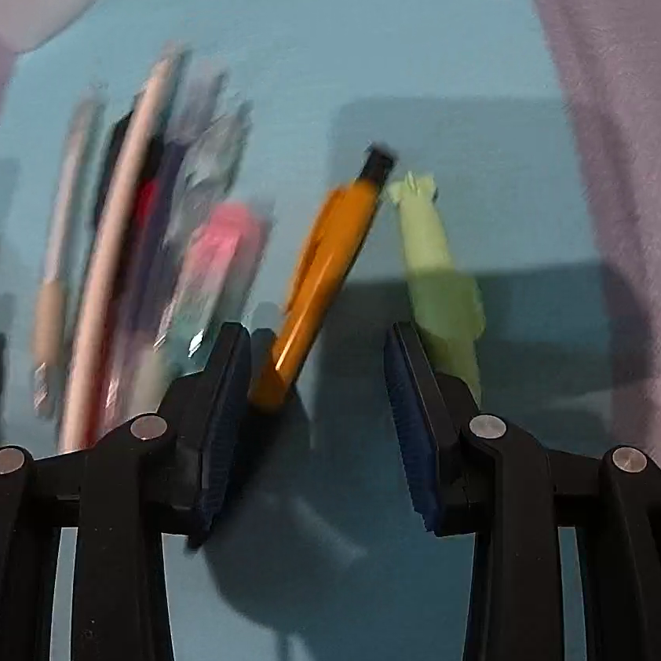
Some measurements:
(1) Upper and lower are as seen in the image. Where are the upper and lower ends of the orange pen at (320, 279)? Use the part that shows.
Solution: (377, 146) and (262, 411)
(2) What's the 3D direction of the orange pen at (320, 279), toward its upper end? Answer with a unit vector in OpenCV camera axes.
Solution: [0.39, -0.92, 0.04]
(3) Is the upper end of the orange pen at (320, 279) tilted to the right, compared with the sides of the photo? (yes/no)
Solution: Yes.
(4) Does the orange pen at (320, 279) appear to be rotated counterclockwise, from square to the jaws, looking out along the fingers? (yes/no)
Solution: No.
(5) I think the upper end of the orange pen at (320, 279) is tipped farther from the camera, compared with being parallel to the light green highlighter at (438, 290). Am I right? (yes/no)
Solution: No.
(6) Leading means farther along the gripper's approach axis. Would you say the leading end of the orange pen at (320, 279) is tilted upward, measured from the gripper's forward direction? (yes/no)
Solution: Yes.
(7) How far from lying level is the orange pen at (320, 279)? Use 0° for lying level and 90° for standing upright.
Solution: 2 degrees.
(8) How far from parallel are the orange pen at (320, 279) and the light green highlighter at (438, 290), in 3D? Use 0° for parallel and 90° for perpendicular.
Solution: 35 degrees.
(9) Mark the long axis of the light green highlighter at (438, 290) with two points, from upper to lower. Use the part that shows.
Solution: (404, 174) and (468, 405)
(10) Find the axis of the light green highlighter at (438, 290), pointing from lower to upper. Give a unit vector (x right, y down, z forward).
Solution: [-0.19, -0.96, 0.22]
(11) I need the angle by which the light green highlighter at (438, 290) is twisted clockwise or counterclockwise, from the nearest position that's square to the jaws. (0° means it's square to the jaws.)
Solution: 14 degrees counterclockwise.
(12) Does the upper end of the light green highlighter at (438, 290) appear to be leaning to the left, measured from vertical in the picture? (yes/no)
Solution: Yes.
